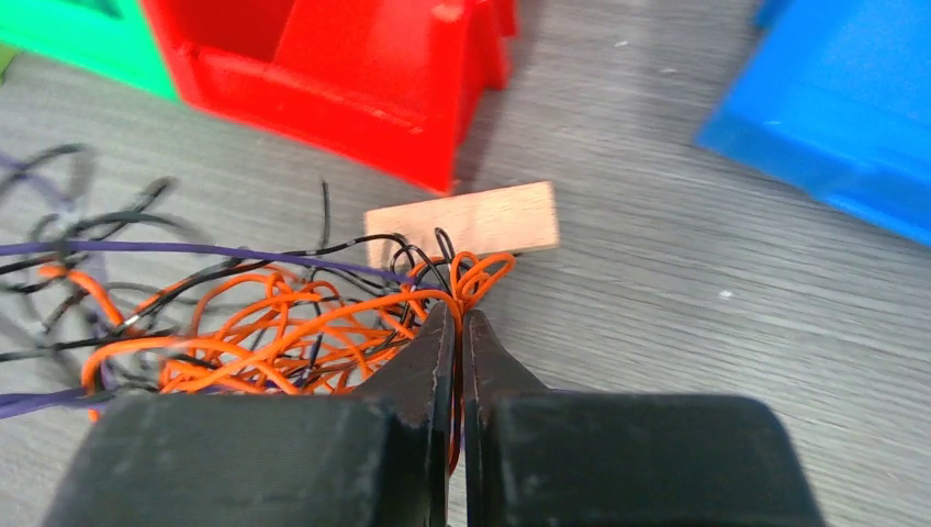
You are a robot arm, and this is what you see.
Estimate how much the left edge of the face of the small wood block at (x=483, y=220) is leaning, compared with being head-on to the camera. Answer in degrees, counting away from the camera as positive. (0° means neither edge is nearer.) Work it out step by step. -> Normal (right, down, forward): [-0.19, -0.07, -0.98]
Result: 9
